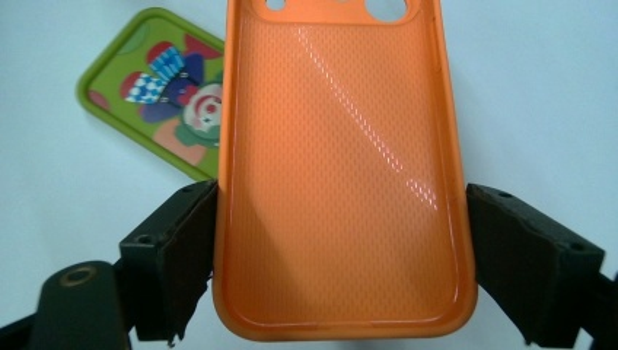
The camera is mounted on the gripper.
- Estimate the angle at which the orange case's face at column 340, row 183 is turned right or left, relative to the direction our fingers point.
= 2° right
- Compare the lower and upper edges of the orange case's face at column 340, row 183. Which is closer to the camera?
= Lower
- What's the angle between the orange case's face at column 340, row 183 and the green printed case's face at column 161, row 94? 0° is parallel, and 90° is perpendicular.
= 2°
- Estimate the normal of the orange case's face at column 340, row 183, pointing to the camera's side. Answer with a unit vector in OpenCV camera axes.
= [0.04, -0.24, -0.97]
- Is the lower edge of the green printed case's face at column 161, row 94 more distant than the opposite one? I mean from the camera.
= No
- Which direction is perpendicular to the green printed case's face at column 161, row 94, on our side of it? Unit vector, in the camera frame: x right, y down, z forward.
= [0.02, -0.23, -0.97]
